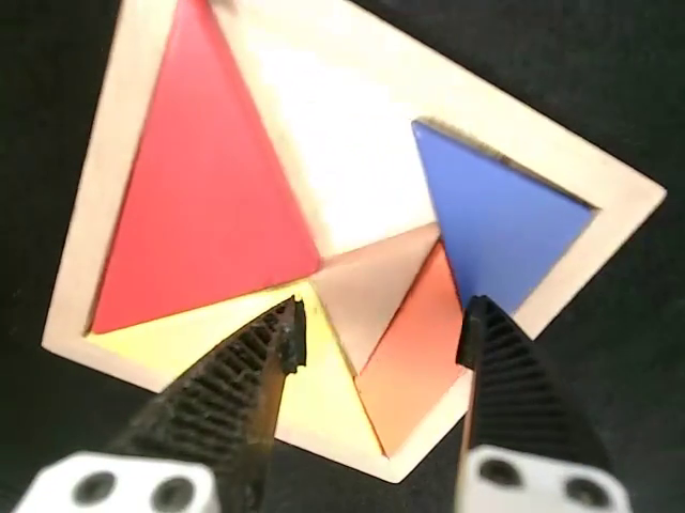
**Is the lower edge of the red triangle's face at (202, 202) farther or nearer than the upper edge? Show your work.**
Normal (right, down, forward): [-0.02, 0.48, -0.88]
Result: farther

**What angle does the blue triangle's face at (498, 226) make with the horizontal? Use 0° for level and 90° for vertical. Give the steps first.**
Normal (right, down, forward): [-0.05, 0.48, -0.87]
Up: [-0.02, 0.47, -0.88]
Result: 2 degrees

